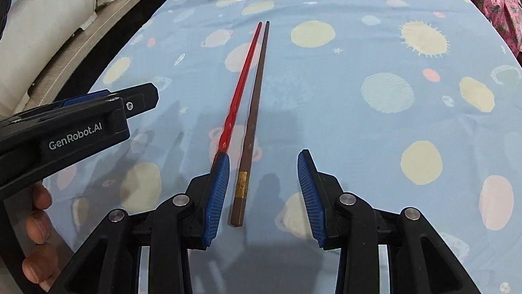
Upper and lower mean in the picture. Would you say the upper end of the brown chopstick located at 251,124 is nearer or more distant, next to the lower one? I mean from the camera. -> More distant.
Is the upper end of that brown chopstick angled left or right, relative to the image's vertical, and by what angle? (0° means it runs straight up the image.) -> 9 deg right.
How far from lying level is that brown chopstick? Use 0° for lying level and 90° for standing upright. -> 1 deg.
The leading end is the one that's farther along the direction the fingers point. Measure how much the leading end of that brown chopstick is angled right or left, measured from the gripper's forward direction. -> 7 deg right.
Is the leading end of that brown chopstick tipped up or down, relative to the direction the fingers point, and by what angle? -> 36 deg up.
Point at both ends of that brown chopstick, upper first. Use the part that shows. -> 268,21 and 236,226
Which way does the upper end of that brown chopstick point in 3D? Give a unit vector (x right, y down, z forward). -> (0.10, -0.88, 0.46)
